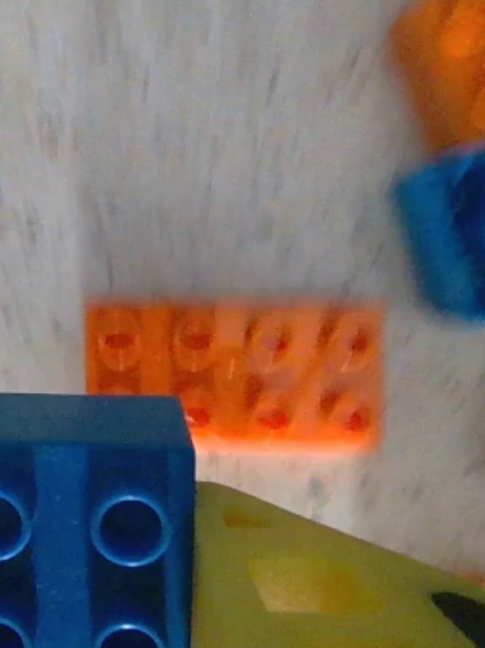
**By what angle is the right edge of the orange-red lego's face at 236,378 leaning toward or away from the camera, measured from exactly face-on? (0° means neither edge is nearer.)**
away by 5°

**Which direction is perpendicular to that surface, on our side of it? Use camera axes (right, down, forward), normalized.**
x=0.11, y=-0.01, z=-0.99

